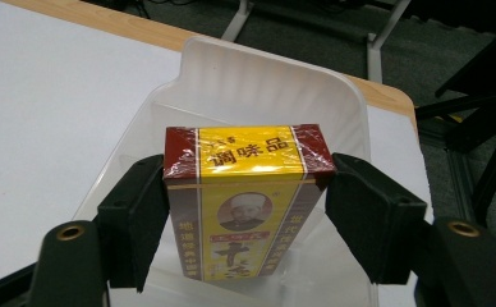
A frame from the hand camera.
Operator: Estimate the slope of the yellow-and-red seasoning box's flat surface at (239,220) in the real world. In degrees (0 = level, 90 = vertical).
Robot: 81 deg
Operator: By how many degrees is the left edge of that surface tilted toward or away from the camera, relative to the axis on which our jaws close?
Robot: Toward by 4 deg
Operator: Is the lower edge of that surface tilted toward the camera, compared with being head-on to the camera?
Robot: Nope
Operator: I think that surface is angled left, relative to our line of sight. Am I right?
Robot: Nope
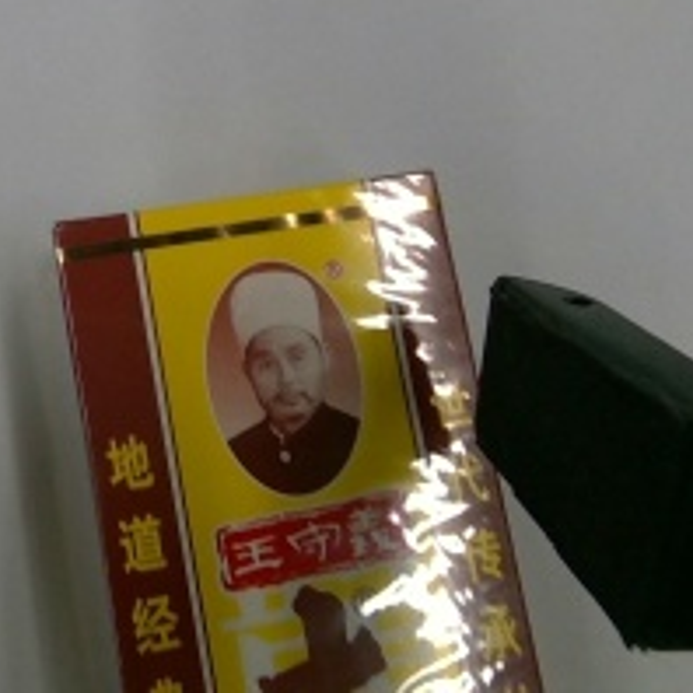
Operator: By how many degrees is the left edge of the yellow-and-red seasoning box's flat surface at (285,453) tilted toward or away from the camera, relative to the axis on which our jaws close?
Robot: Toward by 5 deg
